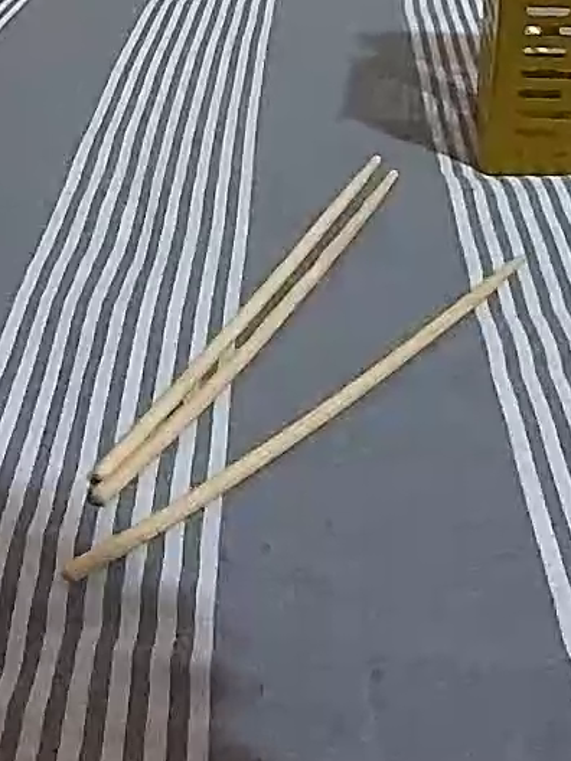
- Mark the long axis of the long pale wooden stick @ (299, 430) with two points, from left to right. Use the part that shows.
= (65, 577) and (519, 259)
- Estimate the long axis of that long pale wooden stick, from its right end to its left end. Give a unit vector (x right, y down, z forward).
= x=-0.71, y=0.49, z=-0.51
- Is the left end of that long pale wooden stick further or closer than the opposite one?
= Closer
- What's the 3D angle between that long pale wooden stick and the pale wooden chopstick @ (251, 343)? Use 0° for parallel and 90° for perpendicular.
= 16 degrees
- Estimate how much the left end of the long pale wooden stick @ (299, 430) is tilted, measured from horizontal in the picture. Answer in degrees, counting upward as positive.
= -35
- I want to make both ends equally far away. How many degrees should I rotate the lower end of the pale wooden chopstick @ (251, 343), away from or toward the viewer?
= Turn it away from the viewer by 43 degrees
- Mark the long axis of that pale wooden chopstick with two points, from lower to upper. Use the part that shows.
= (97, 504) and (399, 174)
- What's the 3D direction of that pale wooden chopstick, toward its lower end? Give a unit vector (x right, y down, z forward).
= x=-0.48, y=0.61, z=-0.63
